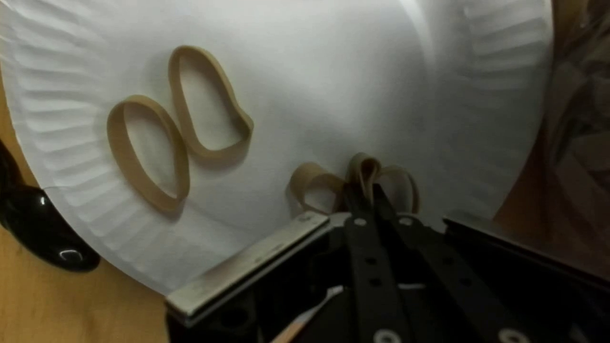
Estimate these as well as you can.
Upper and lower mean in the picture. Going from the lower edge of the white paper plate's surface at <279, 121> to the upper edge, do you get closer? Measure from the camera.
Yes
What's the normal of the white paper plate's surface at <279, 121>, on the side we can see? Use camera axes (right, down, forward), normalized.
x=0.01, y=0.34, z=-0.94
